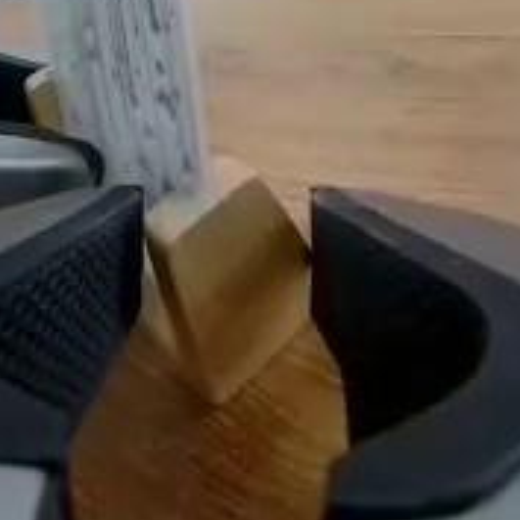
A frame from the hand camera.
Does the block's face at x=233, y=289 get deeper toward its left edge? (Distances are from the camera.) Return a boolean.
false
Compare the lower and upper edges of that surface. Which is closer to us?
the upper edge
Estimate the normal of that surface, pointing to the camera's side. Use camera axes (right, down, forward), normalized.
(0.56, 0.48, -0.67)
